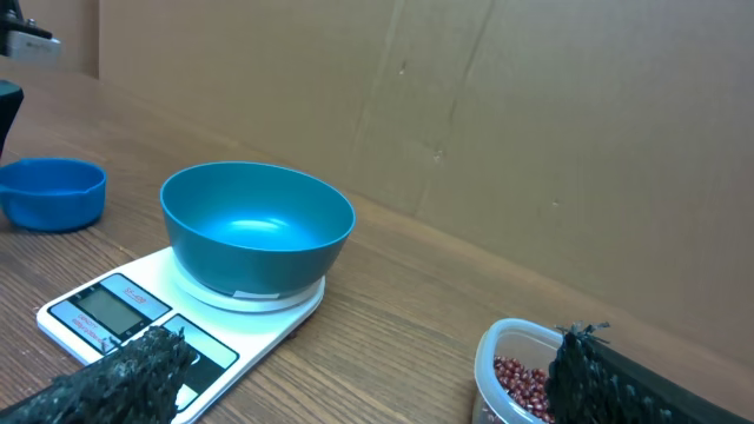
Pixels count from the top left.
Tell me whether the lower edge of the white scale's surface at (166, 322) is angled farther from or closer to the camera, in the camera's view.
closer

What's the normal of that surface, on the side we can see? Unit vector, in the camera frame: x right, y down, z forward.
(0.22, -0.84, -0.50)

